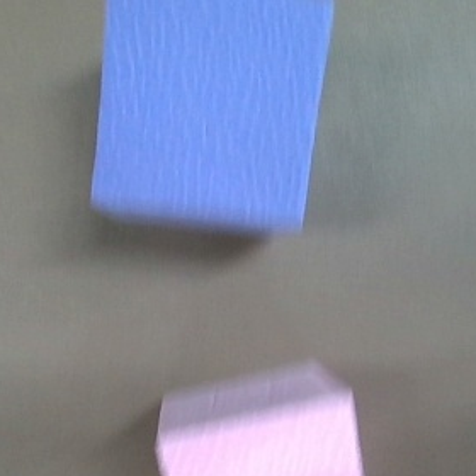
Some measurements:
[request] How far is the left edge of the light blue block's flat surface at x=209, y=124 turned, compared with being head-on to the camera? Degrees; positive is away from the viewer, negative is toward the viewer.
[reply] -2
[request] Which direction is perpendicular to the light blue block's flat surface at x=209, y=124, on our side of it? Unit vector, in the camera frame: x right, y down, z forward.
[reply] [0.07, 0.01, -1.00]
